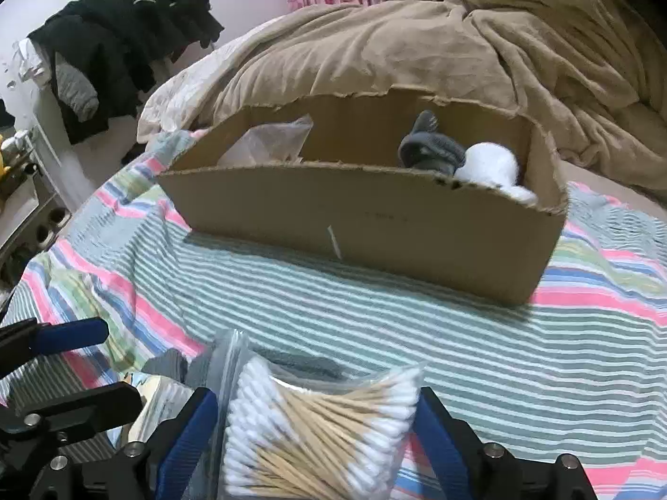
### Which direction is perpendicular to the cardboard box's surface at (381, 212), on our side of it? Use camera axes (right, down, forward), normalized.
(-0.40, 0.72, -0.56)

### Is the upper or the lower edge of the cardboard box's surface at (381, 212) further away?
the lower edge

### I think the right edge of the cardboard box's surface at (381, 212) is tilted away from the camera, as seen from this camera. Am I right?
no

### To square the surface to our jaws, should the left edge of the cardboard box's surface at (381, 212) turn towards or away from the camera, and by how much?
turn it towards the camera by 26 degrees

